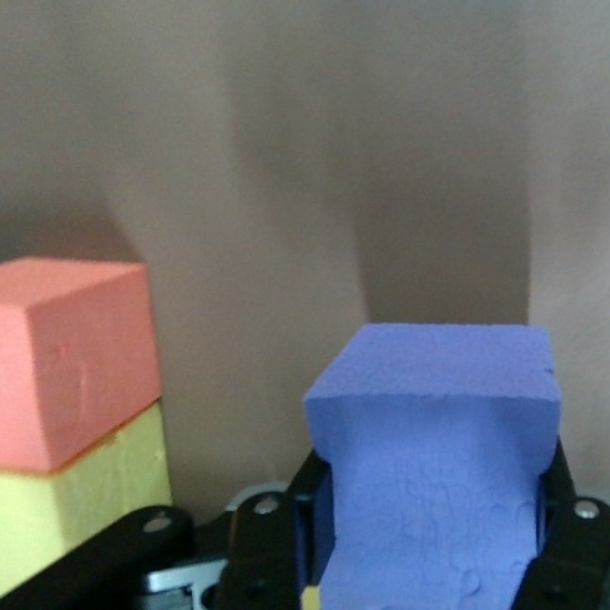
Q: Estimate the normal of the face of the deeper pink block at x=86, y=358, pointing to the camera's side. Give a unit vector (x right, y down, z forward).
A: (0.91, 0.07, -0.40)
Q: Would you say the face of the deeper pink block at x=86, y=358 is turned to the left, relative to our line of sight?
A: No
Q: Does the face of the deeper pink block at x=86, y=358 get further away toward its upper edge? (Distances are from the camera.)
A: No
